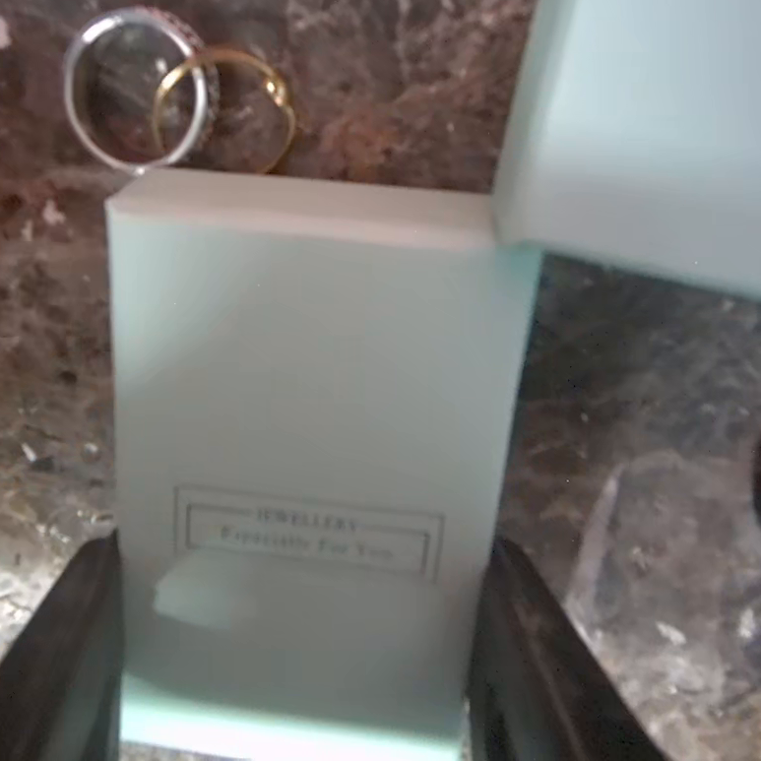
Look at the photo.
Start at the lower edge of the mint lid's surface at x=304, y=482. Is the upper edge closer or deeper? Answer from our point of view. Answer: Closer
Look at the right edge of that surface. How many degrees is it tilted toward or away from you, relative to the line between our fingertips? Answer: 4° toward
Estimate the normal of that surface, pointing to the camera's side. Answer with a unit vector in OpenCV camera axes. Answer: x=0.05, y=0.49, z=-0.87
